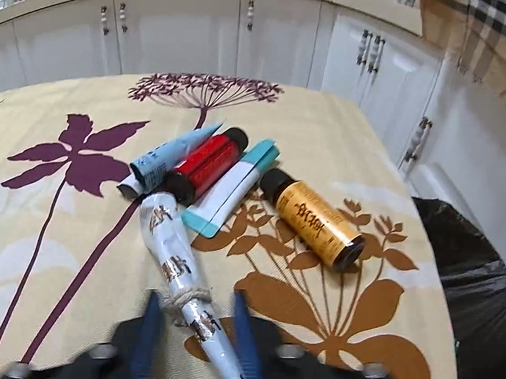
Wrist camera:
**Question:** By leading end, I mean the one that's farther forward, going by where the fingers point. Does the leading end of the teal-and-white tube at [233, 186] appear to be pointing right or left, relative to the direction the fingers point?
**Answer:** right

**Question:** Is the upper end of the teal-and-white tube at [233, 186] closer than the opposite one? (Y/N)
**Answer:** N

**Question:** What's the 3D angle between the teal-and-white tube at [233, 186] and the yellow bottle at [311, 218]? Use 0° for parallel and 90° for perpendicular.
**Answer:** 65 deg

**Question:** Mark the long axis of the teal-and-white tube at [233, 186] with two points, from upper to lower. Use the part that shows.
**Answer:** [274, 141] and [192, 231]

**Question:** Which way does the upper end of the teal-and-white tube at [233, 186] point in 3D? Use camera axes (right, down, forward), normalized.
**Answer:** (0.52, -0.61, 0.60)

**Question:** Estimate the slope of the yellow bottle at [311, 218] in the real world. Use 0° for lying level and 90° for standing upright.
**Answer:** 5 deg

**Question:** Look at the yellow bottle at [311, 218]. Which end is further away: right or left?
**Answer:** the left end

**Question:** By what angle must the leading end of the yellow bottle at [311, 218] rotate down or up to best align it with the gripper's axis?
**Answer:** turn it down by 30 deg

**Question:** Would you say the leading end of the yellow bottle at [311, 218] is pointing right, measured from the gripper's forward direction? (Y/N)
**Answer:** N

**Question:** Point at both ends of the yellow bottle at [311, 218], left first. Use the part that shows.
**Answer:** [264, 173] and [356, 264]

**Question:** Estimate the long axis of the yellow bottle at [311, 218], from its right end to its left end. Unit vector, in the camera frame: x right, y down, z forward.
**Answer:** (-0.55, -0.55, 0.62)

